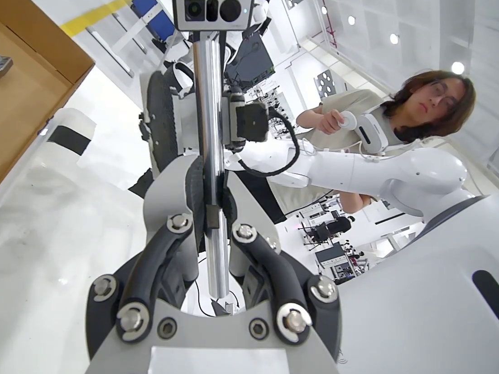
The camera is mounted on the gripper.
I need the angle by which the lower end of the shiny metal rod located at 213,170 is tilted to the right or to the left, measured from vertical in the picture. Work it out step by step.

Ends: lower 220,298; upper 205,39
Result: 3 degrees to the right

